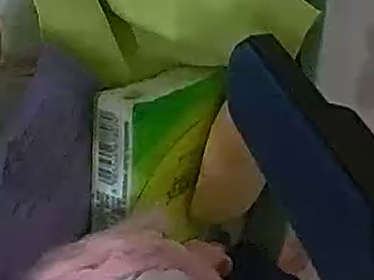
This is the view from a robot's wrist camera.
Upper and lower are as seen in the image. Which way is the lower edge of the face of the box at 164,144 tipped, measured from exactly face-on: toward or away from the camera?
Away from the camera
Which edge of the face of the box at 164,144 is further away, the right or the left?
The right edge
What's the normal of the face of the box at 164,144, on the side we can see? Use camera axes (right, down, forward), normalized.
(0.69, 0.22, -0.69)
